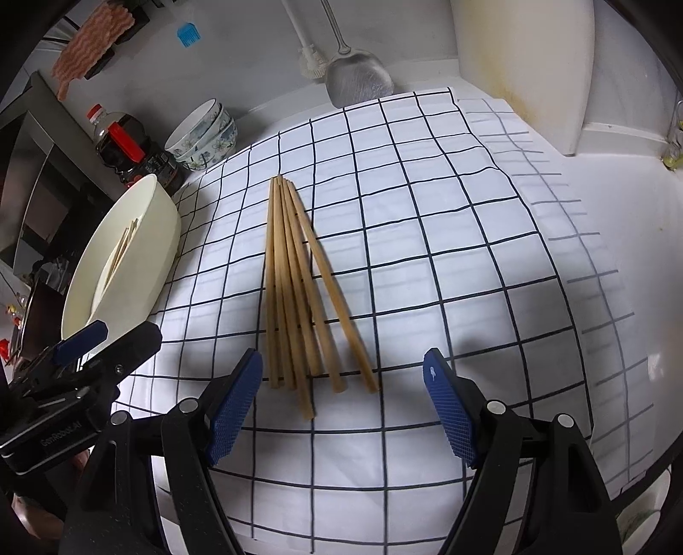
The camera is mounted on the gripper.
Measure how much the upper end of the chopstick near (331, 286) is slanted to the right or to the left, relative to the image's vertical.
23 degrees left
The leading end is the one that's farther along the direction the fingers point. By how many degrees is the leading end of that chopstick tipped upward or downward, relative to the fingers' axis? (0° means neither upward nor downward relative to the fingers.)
42 degrees up
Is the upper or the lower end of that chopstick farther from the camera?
Upper
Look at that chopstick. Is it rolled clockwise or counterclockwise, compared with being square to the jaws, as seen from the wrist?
CCW
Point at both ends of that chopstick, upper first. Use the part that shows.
(287, 180) and (377, 391)
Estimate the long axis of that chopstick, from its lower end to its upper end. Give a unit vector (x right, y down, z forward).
[-0.35, -0.76, 0.55]
